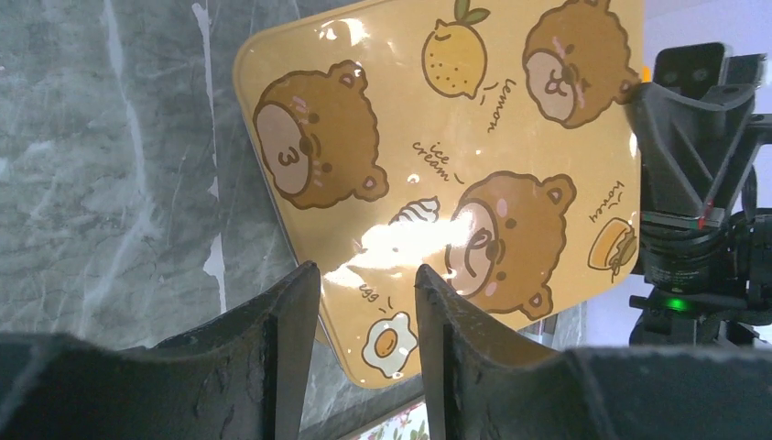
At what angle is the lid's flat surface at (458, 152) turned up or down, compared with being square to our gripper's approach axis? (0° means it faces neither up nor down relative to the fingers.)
31° up

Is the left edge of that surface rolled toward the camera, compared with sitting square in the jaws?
yes

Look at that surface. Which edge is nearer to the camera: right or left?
the left edge

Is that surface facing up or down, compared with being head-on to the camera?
down

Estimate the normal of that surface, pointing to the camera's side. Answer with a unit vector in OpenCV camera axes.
(0.24, 0.32, -0.92)

